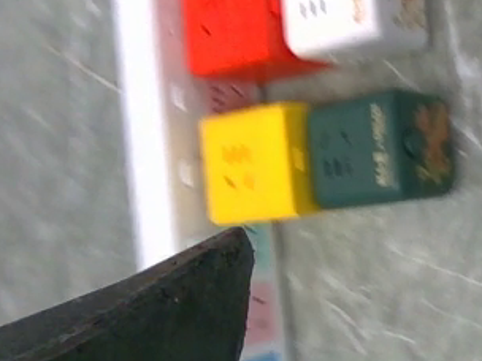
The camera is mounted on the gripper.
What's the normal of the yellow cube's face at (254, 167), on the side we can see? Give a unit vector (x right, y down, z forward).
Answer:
(-0.69, 0.03, -0.72)
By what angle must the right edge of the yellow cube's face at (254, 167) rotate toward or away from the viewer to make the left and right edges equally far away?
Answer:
turn it 43° away from the viewer
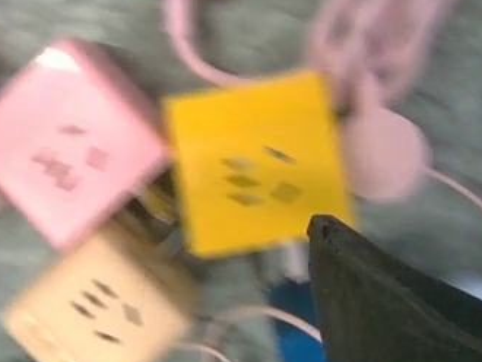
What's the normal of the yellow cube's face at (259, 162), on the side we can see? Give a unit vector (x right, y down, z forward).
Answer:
(0.01, 0.04, -1.00)
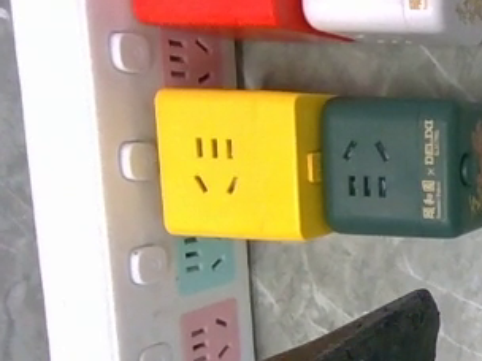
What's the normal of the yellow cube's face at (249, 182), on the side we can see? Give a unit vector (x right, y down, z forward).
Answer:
(-0.58, 0.08, -0.81)
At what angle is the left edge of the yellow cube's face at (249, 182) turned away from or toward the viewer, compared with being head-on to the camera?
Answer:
35° away
